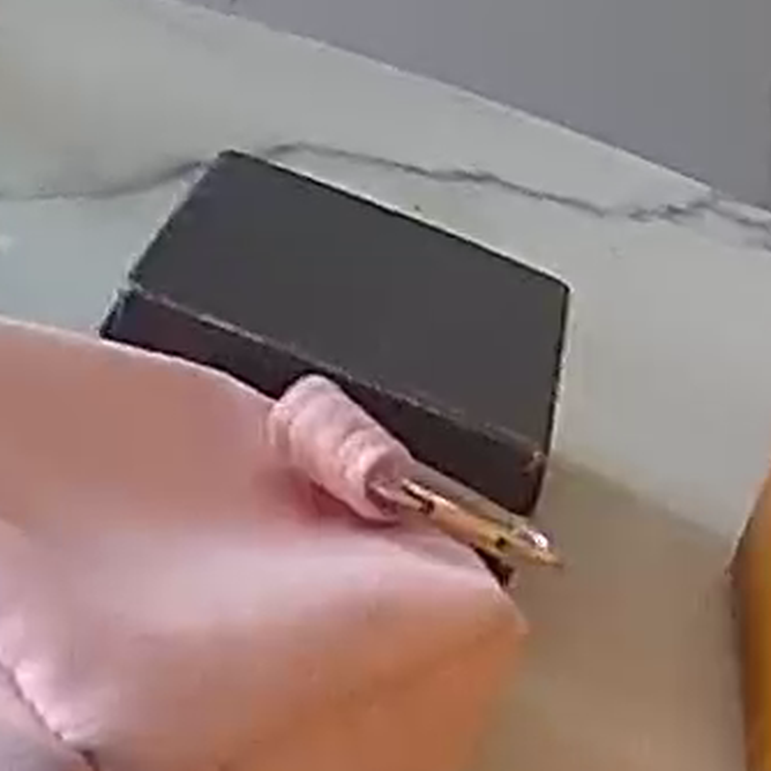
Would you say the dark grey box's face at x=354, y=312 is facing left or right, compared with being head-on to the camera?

Right.

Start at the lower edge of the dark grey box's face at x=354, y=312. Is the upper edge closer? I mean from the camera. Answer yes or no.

No.

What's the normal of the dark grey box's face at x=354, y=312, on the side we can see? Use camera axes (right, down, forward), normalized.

(0.31, -0.83, -0.46)

